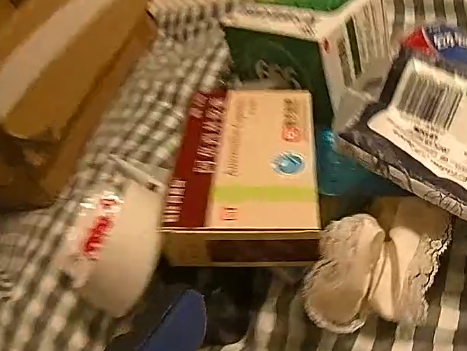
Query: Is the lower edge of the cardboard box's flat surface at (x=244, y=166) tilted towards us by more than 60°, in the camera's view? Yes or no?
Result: No
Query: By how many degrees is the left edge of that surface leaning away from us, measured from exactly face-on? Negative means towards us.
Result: 5
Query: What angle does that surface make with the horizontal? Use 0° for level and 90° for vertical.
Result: 19°
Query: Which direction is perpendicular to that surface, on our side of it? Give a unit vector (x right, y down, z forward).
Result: (-0.08, -0.68, -0.73)
